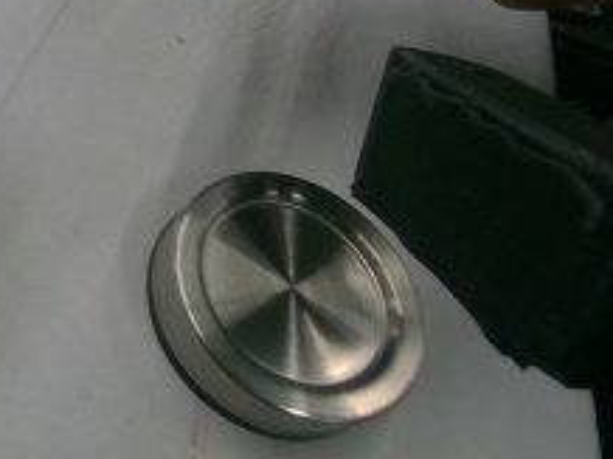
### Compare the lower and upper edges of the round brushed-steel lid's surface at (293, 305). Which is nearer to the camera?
lower

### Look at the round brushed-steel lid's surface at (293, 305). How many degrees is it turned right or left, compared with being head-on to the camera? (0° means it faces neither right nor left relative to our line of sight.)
31° right

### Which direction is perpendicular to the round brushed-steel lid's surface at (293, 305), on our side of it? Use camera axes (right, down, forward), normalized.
x=0.50, y=-0.43, z=-0.75

